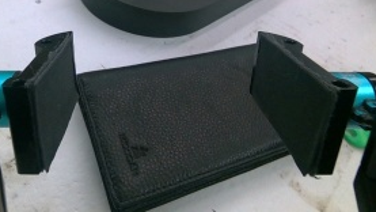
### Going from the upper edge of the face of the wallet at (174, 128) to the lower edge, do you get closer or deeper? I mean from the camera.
closer

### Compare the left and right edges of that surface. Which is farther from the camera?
right

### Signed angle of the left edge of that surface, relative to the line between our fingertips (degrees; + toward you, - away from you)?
10

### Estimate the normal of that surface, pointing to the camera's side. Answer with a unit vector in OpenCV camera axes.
x=0.29, y=-0.56, z=-0.78

